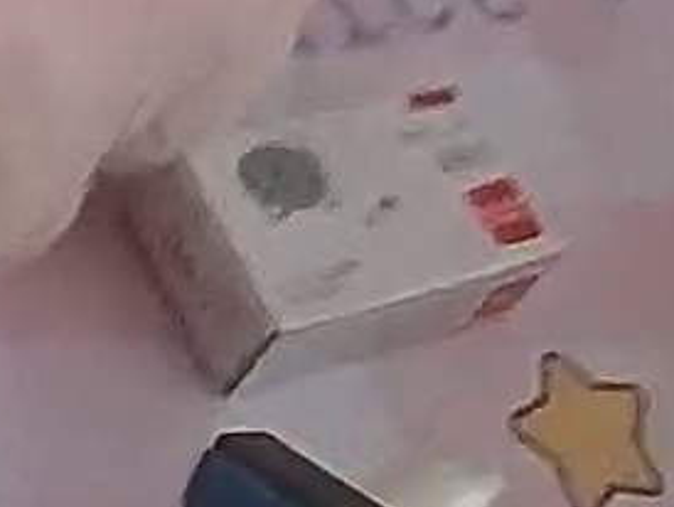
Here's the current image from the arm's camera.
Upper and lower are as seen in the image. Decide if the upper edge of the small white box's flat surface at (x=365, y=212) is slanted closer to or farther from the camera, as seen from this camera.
Farther

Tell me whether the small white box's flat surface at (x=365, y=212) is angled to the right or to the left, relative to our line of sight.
Right

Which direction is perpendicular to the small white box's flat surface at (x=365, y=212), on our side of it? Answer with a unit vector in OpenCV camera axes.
[0.45, -0.54, -0.71]

